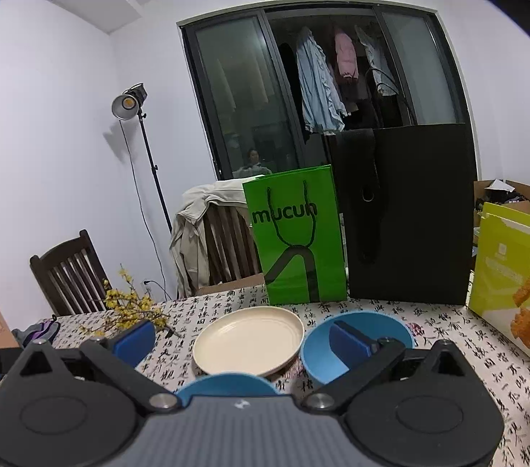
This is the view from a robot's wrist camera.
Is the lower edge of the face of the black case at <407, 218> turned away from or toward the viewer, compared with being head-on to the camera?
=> Away
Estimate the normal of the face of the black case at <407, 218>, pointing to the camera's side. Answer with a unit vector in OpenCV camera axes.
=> x=-0.50, y=0.33, z=-0.80
